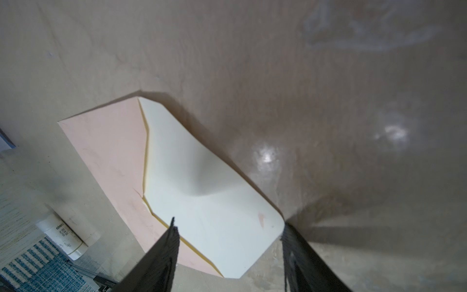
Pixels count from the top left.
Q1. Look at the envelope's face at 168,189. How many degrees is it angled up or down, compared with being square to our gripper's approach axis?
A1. down by 4 deg

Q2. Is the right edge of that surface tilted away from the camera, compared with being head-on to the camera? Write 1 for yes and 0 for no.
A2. 0

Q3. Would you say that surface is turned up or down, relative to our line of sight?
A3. down

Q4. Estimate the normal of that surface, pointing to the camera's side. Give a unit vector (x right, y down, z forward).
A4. (-0.36, 0.48, -0.80)

